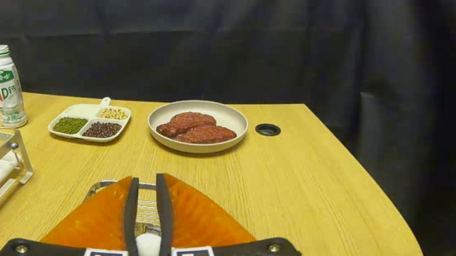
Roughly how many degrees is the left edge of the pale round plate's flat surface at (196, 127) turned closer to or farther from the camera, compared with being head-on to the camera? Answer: closer by 6°
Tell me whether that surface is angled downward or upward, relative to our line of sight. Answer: up
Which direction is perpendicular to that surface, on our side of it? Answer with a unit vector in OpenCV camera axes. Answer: x=0.10, y=-0.86, z=-0.50
